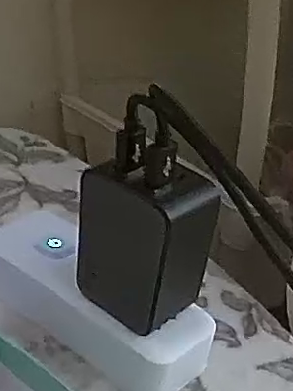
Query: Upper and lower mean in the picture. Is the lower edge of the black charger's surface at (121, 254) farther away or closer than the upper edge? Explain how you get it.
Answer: Normal (right, down, forward): x=-0.56, y=0.35, z=-0.75
Result: farther away
